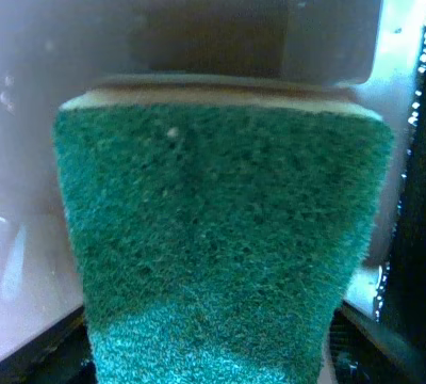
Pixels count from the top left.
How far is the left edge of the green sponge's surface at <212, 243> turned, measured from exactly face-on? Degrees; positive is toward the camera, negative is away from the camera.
1

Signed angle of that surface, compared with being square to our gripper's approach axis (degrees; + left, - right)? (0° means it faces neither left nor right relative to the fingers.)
-2

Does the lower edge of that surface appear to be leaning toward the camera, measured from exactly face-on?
No

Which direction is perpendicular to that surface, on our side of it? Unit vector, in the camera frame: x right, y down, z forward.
[0.01, 0.39, -0.92]

